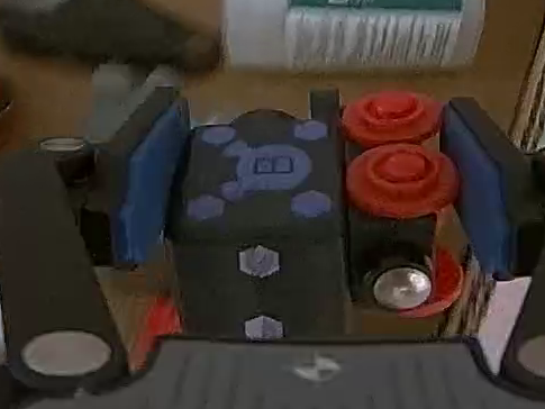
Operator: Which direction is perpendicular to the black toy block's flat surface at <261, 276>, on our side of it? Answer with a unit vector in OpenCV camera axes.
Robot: [-0.06, 0.49, -0.87]
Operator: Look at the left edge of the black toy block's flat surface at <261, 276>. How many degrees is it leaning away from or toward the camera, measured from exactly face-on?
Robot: 5 degrees away
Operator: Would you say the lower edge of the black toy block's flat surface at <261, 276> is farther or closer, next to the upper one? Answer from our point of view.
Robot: farther
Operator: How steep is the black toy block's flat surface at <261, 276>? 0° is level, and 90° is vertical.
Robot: 53 degrees
